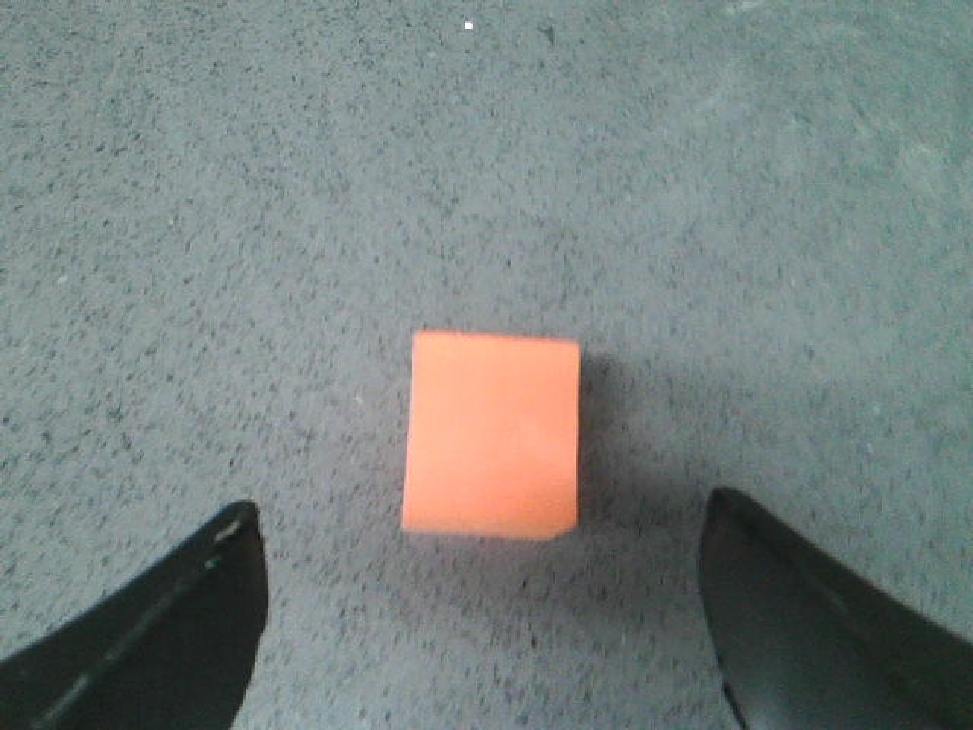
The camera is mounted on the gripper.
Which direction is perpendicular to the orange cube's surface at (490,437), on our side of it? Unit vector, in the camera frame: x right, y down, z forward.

[0.12, -0.31, -0.94]

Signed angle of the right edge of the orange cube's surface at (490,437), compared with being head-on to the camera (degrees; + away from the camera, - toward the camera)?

7

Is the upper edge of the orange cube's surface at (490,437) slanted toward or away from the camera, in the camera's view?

away from the camera

